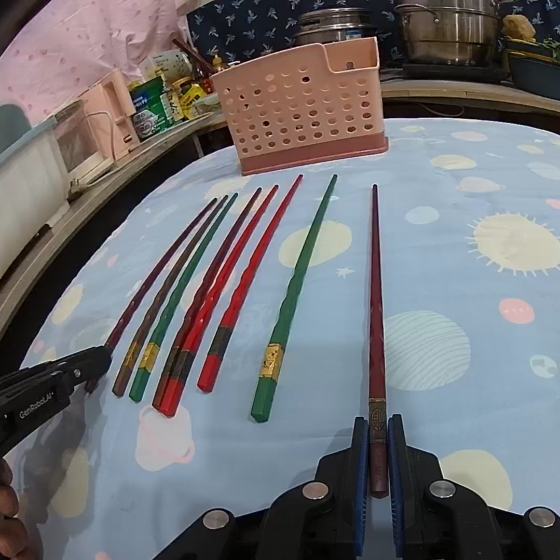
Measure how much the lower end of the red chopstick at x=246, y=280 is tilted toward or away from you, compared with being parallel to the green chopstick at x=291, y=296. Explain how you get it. Ends: lower x=203, y=391; upper x=302, y=174
Axis, upper to lower (right, down, forward): (-0.24, 0.67, -0.70)
Other ends: lower x=257, y=422; upper x=336, y=174
Other axis, upper to lower: (-0.25, 0.66, -0.71)
Result: 1 degree away
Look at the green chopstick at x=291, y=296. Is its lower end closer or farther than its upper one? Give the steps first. Ends: lower x=257, y=422; upper x=336, y=174
Axis, upper to lower (right, down, forward): (-0.25, 0.66, -0.71)
Result: Closer
